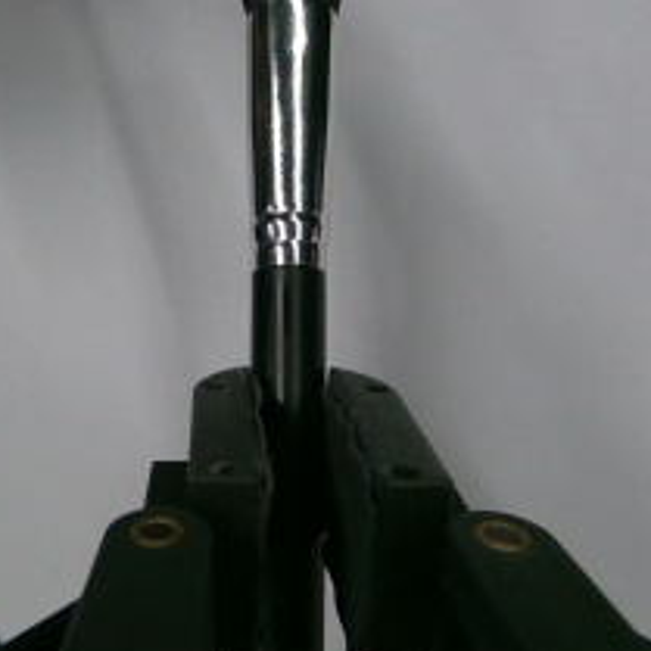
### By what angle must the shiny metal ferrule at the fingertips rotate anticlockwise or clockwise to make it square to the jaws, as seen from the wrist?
0 deg

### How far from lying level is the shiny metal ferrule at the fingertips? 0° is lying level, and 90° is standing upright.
20 deg

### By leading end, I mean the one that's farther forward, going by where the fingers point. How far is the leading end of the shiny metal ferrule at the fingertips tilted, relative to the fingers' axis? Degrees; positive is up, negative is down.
71

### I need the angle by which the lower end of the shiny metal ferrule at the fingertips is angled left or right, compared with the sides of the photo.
0 deg

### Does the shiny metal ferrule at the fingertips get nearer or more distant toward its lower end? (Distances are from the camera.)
nearer

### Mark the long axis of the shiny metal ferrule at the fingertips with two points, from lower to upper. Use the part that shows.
(289,266) and (291,0)

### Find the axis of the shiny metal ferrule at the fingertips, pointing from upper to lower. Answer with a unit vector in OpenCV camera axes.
[0.00, 1.00, -0.09]

